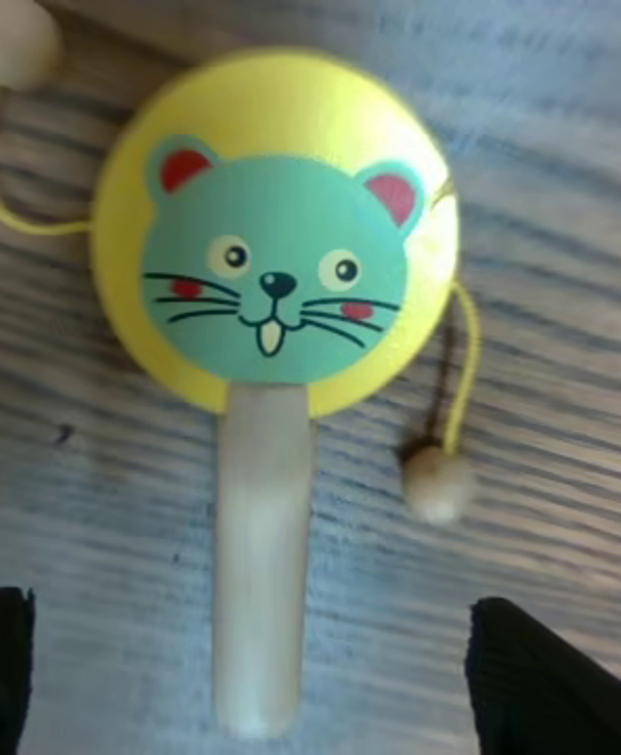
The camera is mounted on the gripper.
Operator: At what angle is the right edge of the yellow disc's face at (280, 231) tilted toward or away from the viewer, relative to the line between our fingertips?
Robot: 0 degrees
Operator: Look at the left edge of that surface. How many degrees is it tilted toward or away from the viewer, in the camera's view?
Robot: Toward by 2 degrees
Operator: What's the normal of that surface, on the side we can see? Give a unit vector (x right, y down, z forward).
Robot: x=0.08, y=0.25, z=-0.96
